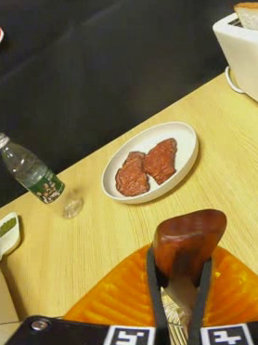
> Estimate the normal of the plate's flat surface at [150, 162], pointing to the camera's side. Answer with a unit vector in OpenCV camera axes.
[-0.55, -0.64, -0.54]
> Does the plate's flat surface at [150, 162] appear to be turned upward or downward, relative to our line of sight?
up
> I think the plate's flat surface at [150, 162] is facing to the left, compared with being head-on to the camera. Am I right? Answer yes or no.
yes
